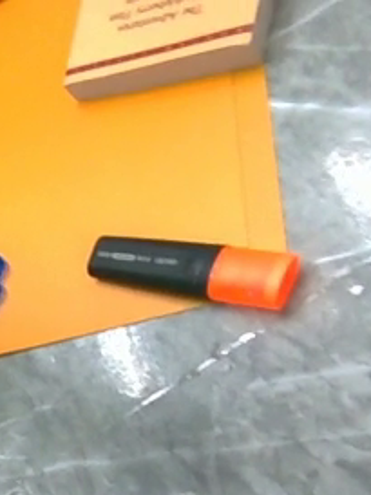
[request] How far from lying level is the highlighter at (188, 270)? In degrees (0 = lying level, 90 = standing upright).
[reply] 2 deg
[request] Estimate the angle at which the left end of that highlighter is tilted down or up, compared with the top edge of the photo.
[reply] 8 deg up
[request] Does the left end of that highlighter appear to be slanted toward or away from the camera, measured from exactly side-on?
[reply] Away from the camera
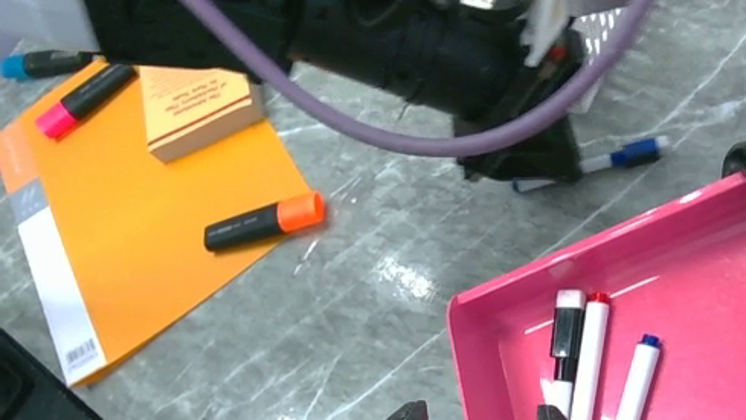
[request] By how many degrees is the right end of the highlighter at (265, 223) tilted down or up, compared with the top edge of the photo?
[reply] 16 deg up
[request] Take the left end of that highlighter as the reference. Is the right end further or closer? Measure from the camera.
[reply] Closer
